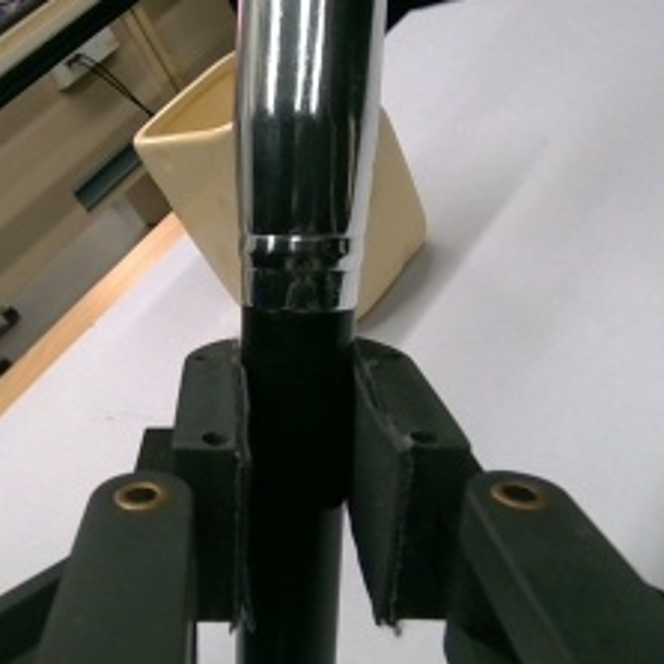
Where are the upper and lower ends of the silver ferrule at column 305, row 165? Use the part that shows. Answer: column 311, row 1 and column 299, row 311
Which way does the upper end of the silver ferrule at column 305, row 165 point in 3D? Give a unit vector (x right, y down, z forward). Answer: x=0.05, y=-0.99, z=-0.15
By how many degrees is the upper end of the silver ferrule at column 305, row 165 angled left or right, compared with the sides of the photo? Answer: right by 2 degrees
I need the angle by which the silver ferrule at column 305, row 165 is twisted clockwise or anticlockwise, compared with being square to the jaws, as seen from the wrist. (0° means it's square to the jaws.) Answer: clockwise by 1 degree
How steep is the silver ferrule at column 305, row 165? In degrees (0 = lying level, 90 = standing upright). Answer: 50 degrees
